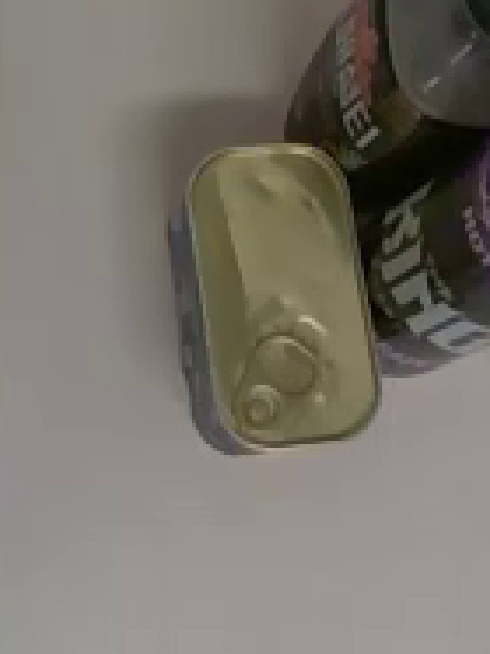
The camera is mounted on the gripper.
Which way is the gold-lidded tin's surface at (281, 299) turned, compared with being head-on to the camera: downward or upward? upward
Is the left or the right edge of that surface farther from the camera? the right edge
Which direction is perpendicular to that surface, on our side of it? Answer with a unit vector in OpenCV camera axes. (0.19, -0.15, -0.97)
